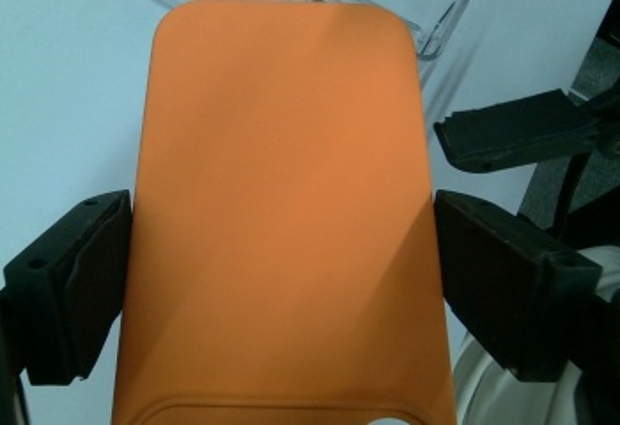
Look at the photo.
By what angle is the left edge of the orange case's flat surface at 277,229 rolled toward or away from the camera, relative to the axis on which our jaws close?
1° toward the camera
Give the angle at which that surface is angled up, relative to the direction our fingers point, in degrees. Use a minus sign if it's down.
34
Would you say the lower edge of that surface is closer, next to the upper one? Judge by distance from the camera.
yep
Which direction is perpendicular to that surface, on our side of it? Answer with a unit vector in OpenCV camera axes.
(0.15, -0.28, -0.95)
